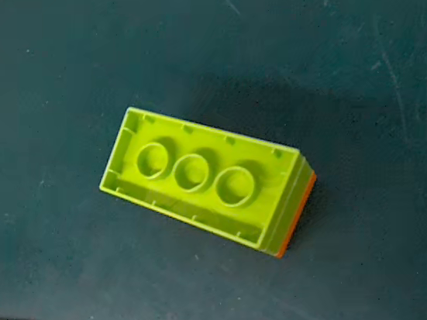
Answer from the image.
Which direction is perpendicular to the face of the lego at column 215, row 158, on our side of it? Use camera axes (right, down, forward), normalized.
(-0.23, -0.17, -0.96)

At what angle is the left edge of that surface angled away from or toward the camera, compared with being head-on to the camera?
Away by 13 degrees.

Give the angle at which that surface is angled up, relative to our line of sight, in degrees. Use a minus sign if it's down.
10

